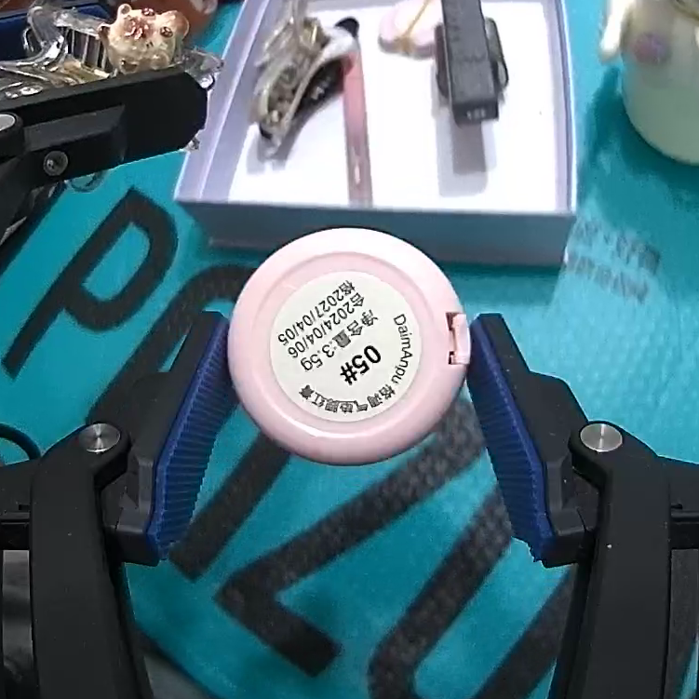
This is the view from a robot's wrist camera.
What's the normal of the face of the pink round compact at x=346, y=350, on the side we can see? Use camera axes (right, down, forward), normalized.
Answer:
[-0.11, -0.07, -0.99]
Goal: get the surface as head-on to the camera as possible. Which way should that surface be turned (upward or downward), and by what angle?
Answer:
turn it 4° downward
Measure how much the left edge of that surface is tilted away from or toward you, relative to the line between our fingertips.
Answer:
6° away from me
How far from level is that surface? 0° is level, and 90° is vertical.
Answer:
13°
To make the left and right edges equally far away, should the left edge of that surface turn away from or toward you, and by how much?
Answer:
turn it 6° toward me
